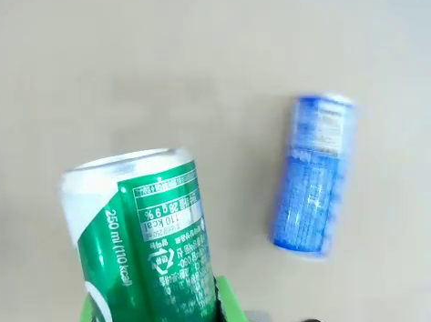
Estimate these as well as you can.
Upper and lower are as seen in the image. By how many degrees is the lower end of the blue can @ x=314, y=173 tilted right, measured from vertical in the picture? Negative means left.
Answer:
-10
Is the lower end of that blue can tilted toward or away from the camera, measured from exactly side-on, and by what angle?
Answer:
away by 4°
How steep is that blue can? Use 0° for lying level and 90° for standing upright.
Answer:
1°
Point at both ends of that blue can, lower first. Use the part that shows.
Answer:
x=296, y=252 and x=325, y=93
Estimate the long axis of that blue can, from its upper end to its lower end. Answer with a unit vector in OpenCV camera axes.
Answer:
(-0.15, 0.99, 0.08)
